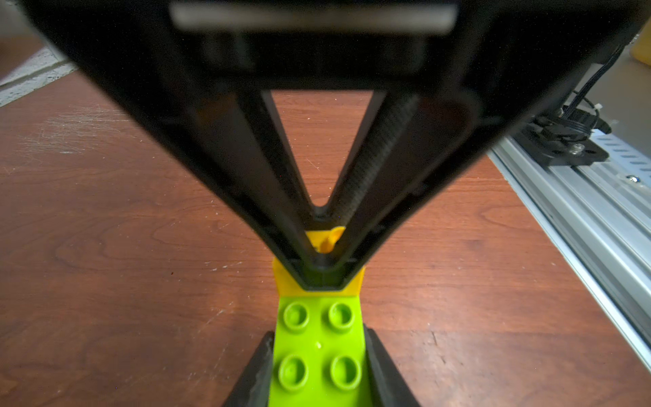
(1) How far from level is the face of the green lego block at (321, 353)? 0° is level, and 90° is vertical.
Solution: 1 degree.
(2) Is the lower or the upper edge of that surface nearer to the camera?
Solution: The lower edge.
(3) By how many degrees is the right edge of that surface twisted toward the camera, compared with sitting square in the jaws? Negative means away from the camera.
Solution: 1
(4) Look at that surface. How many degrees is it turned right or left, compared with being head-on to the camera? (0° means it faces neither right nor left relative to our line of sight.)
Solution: Left by 1 degree.
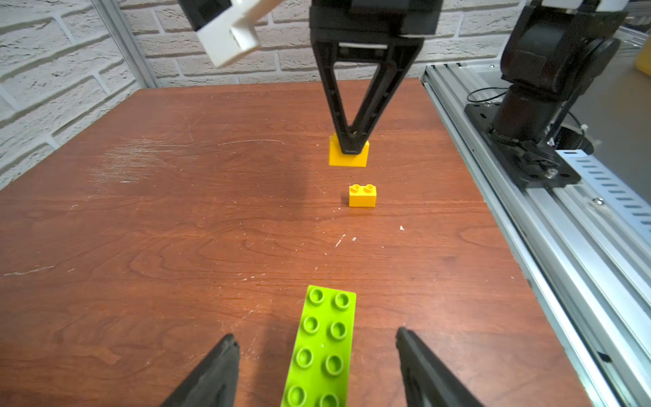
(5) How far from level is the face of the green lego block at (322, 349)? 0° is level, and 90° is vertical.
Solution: 5 degrees.
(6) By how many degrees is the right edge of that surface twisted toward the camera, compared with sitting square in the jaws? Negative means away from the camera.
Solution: 8
